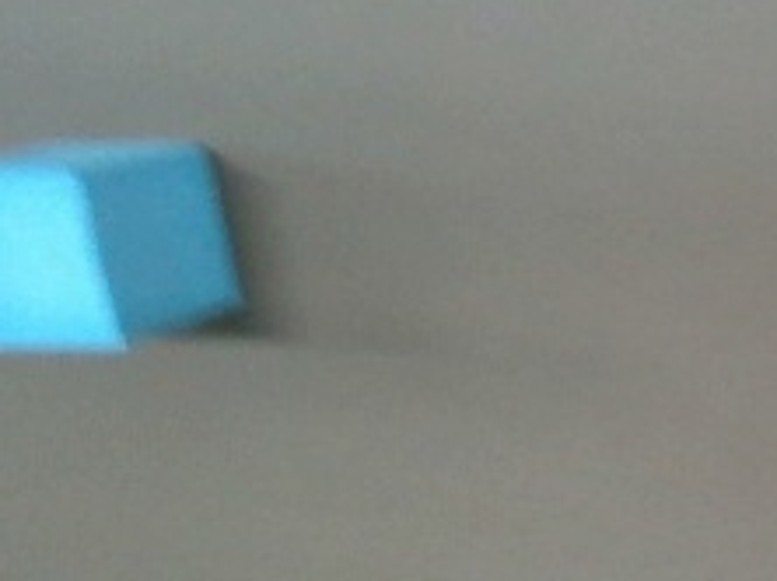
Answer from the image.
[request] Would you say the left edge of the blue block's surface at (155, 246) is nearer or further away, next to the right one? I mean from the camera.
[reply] Nearer.
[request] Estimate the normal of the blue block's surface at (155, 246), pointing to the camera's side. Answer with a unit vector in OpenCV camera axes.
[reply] [0.83, -0.04, -0.55]
